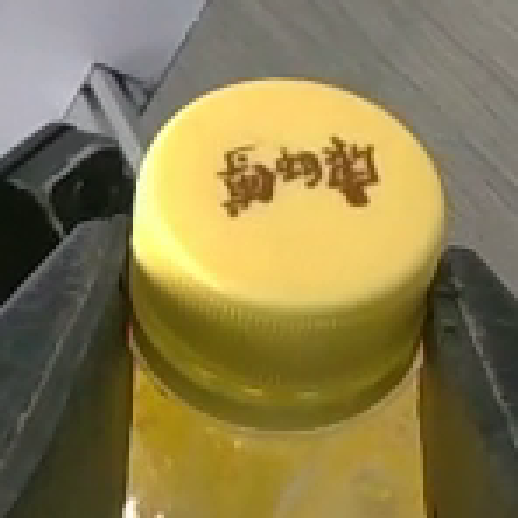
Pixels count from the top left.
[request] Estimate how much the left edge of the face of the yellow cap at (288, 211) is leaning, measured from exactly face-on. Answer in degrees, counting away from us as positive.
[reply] -6
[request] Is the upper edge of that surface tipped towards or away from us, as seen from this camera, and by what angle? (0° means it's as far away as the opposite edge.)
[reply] away from us by 37°
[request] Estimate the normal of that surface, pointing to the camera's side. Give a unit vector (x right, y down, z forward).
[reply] [0.07, -0.57, -0.82]
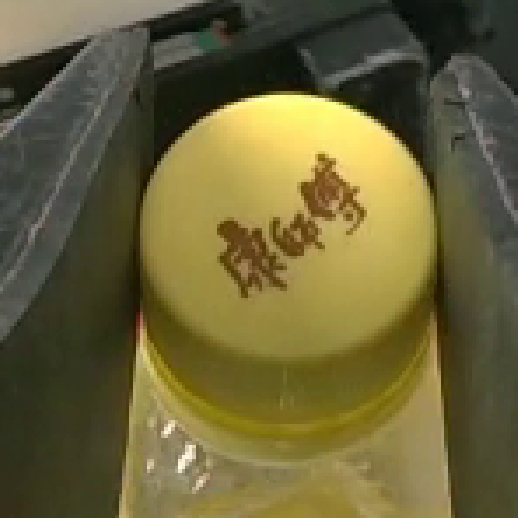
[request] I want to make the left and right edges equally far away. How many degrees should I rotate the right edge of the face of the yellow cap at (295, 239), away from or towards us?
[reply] turn it towards us by 2°
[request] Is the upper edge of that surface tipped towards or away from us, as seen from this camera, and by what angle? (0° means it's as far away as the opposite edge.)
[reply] away from us by 18°
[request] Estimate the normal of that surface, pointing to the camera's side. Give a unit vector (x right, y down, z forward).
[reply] [0.00, -0.30, -0.95]
